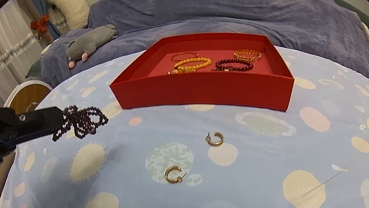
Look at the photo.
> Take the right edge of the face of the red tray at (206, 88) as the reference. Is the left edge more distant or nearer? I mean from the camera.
more distant
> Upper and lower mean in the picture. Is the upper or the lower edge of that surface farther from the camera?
lower
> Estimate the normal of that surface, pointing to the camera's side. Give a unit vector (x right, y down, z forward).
x=-0.21, y=0.61, z=-0.76
